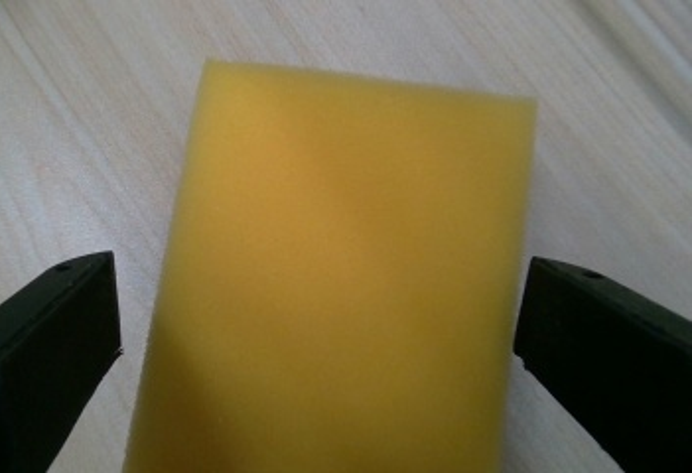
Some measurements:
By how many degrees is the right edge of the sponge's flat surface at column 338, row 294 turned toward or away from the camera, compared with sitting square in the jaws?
3 degrees toward.
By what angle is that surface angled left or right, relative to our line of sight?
6 degrees right.
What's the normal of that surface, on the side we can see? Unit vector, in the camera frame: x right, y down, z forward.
[0.13, -0.10, -0.99]
